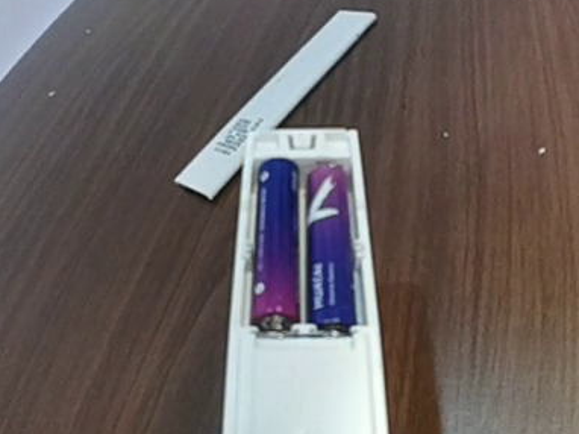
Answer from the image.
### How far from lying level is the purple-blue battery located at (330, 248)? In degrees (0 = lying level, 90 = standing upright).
0 deg

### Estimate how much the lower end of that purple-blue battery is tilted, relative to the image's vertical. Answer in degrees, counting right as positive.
2

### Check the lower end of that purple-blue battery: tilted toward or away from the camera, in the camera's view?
toward the camera

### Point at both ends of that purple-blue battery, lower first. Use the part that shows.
(333, 332) and (327, 165)

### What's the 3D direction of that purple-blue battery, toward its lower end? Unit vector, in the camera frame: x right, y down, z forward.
(-0.02, 0.77, -0.63)

